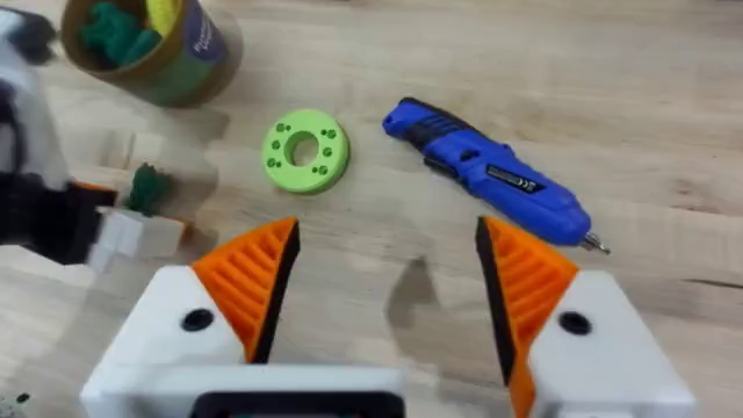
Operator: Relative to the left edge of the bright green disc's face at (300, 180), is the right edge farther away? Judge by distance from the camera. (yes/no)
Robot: no
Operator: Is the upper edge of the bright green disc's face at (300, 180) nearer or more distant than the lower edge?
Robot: more distant
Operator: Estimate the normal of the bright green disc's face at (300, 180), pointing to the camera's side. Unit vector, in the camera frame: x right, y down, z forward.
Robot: x=-0.23, y=-0.19, z=-0.95
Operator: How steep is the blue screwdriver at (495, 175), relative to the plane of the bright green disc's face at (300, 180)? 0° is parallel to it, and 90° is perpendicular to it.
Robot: 2°
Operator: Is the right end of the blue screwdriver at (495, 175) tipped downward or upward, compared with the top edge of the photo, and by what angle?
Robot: down by 35°
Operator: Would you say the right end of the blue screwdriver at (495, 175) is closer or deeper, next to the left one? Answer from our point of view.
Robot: closer
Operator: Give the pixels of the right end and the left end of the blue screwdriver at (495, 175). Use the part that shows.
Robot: (608, 253) and (393, 105)
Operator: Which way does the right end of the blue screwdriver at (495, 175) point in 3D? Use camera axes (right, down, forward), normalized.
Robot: x=0.73, y=0.60, z=-0.33
